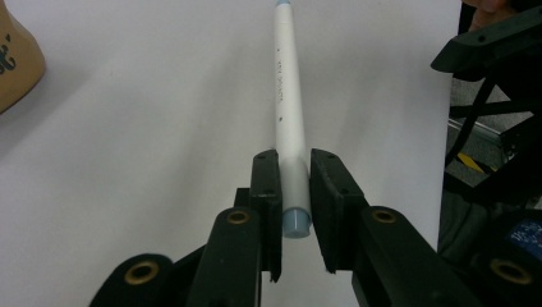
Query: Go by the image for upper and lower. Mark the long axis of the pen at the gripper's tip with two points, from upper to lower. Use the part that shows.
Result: 282,0 and 296,238
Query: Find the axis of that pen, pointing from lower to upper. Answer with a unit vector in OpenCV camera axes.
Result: (-0.01, -0.86, 0.51)
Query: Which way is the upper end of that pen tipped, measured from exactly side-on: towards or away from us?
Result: away
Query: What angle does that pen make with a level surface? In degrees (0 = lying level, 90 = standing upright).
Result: 2°
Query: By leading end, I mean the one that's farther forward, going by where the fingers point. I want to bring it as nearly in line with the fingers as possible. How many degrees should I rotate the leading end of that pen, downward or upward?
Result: turn it down by 42°
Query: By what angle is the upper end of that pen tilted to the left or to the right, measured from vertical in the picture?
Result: left by 3°
